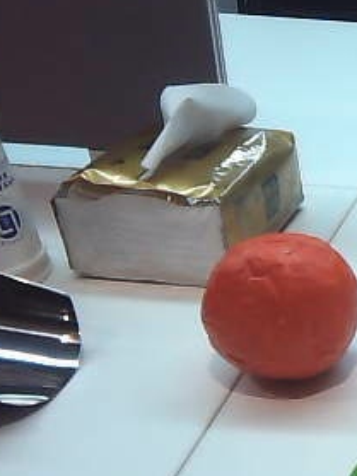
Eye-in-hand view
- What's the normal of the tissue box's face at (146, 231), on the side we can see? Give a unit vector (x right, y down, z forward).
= (-0.38, 0.45, -0.81)
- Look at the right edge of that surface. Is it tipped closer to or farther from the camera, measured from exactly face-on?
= closer
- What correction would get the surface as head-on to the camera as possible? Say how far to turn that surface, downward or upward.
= turn it 29 deg up
